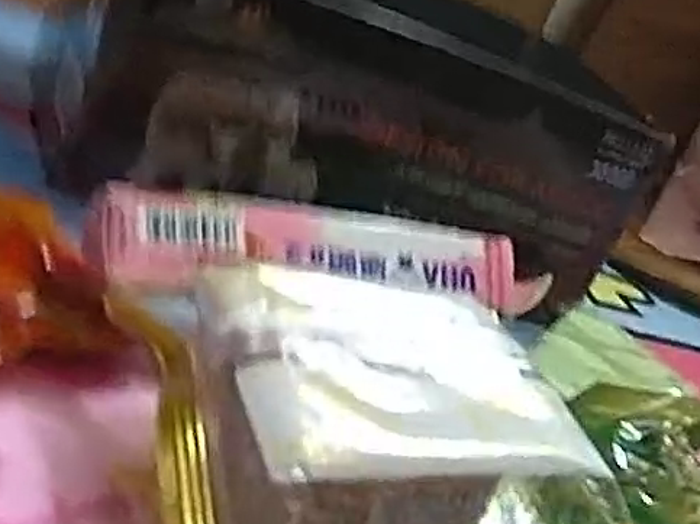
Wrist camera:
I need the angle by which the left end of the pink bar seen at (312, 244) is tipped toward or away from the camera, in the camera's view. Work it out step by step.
Ends: left (85, 224); right (538, 270)
Axis, right to left (right, down, forward): [-0.86, -0.08, -0.50]
Result: Toward the camera by 30°.
